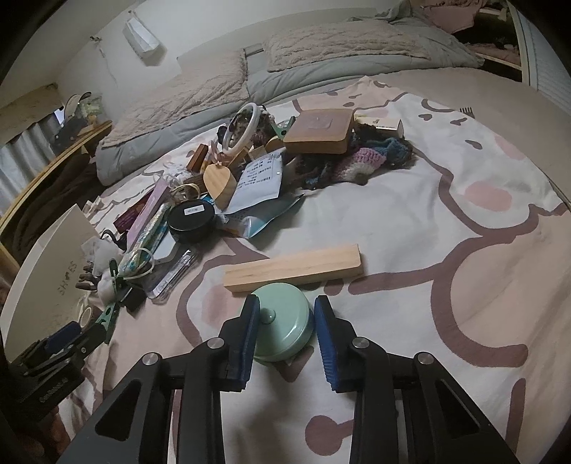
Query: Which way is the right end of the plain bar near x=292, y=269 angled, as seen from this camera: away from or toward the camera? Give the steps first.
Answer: Ends: right x=361, y=258; left x=223, y=279
Axis, left to right (right, down, forward): x=0.94, y=-0.20, z=-0.29
Result: toward
